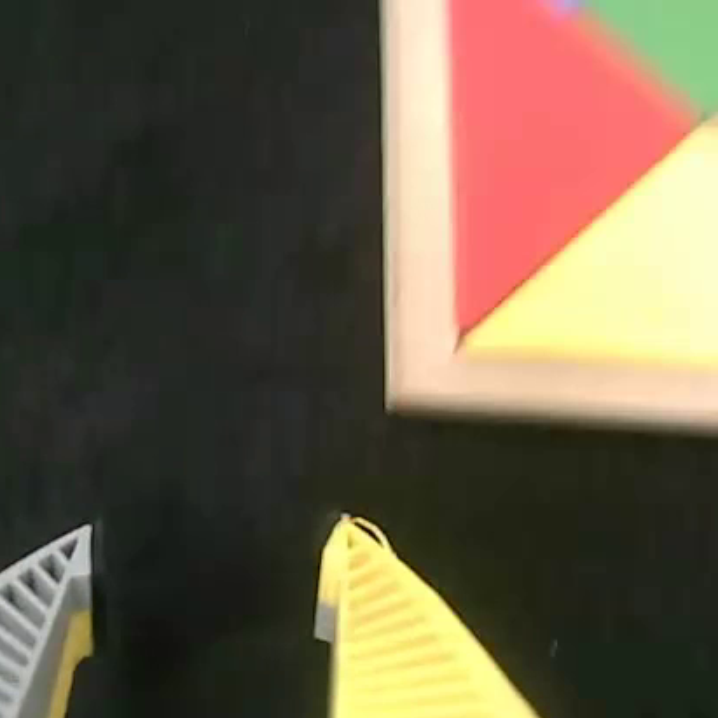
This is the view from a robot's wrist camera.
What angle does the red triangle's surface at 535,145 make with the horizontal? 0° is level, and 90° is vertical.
2 degrees
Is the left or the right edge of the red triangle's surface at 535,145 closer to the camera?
left
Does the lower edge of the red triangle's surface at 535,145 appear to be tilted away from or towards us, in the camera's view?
towards
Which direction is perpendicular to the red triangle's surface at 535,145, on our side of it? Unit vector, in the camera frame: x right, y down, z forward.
(0.30, -0.20, -0.93)
